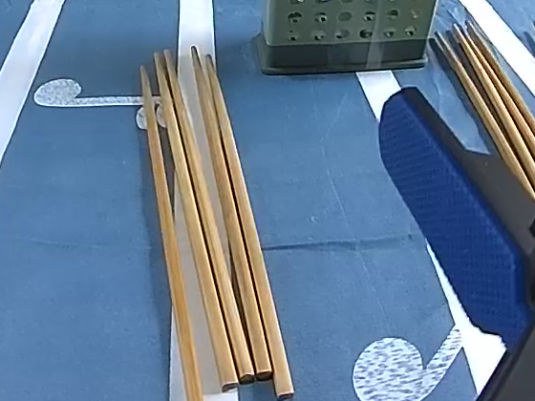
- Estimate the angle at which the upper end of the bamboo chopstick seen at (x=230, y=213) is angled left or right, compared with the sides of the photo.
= Left by 11 deg
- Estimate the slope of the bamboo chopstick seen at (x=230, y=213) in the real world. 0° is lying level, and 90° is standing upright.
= 1 deg
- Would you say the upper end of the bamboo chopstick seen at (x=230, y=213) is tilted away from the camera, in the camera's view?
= Yes
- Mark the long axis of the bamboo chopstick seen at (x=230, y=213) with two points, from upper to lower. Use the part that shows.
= (x=195, y=46) and (x=262, y=378)
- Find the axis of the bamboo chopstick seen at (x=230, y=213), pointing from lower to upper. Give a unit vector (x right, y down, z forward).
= [-0.21, -0.72, 0.66]
